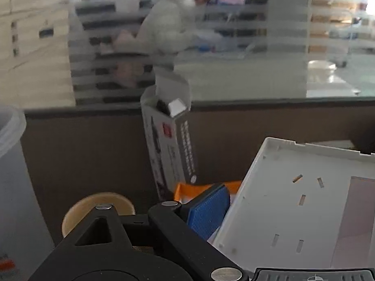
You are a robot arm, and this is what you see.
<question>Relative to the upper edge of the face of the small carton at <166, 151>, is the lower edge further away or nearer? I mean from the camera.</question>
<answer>further away</answer>
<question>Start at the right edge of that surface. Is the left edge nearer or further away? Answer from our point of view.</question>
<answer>further away</answer>
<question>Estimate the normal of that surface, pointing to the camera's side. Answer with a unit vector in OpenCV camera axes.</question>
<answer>[-0.76, 0.39, -0.51]</answer>
